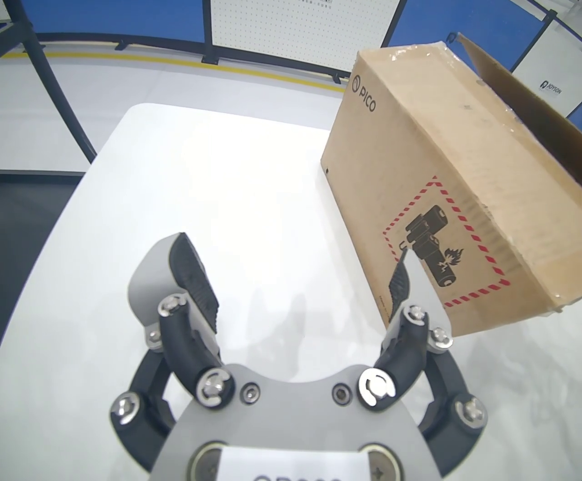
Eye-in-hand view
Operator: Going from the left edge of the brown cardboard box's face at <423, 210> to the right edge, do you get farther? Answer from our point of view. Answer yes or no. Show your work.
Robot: Normal (right, down, forward): [-0.95, 0.14, -0.28]
Result: No.
